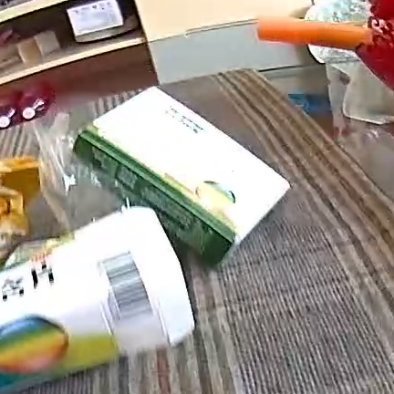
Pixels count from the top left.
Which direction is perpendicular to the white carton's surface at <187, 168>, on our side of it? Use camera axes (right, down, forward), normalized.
(0.36, -0.64, -0.67)
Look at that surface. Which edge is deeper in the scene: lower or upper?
the upper edge
